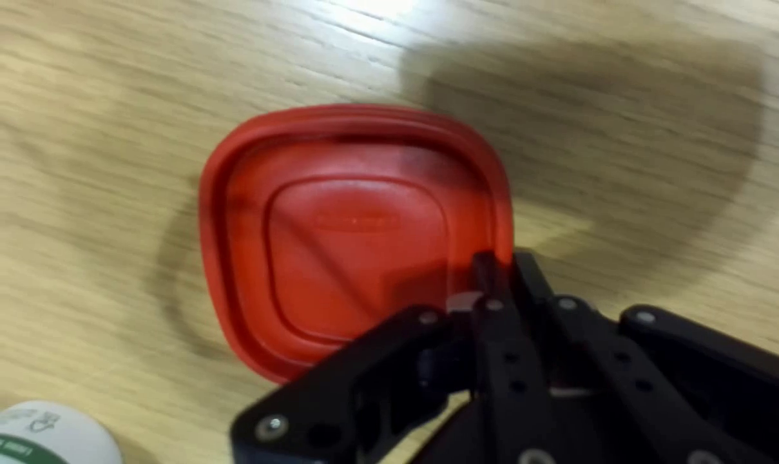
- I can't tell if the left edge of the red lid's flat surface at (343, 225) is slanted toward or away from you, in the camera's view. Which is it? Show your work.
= Normal (right, down, forward): [-0.13, 0.40, -0.91]
Result: Away from me.
